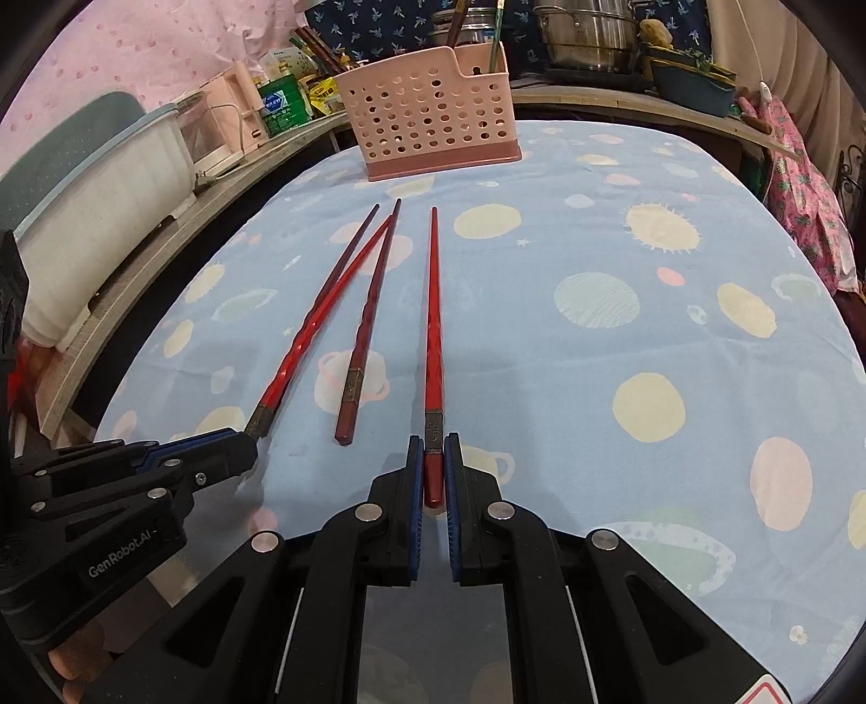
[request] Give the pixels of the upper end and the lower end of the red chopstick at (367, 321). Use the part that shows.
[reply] (399, 199) and (342, 445)
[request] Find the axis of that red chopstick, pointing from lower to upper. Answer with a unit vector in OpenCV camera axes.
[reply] x=0.04, y=-0.77, z=0.63
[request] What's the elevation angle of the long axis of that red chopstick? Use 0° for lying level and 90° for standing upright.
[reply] 0 degrees
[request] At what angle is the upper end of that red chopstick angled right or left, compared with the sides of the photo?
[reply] right by 13 degrees
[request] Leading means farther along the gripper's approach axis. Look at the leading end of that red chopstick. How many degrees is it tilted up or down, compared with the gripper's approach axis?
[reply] up by 38 degrees
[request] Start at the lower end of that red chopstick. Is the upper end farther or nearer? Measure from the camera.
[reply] farther
